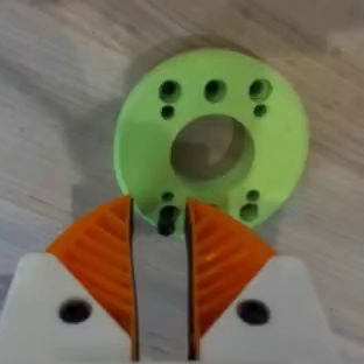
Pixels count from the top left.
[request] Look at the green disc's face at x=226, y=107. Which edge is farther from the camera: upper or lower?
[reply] lower
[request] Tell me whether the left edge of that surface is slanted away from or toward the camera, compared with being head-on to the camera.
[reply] toward
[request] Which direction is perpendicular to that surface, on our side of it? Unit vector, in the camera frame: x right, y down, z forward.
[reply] [0.11, 0.35, -0.93]
